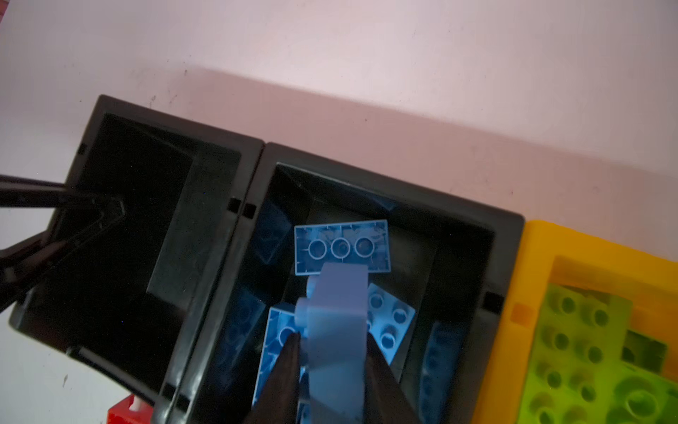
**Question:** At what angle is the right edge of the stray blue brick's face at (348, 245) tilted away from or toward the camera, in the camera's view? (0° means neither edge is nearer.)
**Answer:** toward by 6 degrees

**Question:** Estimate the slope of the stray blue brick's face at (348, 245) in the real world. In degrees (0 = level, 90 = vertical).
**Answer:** 7 degrees

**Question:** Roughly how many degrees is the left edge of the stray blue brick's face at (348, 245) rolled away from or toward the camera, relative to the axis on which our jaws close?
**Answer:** away by 11 degrees

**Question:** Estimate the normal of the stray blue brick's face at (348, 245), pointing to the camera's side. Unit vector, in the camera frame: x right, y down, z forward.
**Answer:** x=-0.14, y=-0.03, z=-0.99

